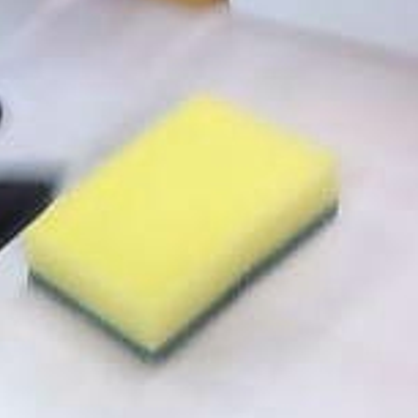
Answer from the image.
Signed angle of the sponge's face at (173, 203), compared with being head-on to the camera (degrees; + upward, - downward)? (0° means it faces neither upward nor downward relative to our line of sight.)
43
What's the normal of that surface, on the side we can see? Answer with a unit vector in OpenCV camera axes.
[-0.08, -0.68, -0.73]
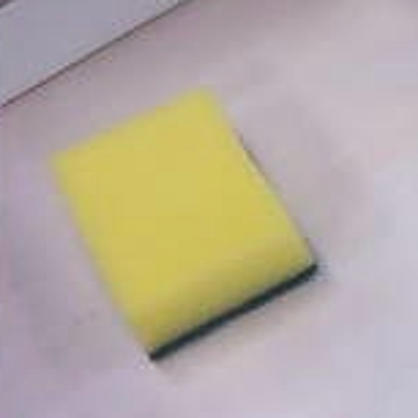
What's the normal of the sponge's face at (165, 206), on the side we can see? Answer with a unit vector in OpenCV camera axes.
[-0.34, -0.58, -0.74]
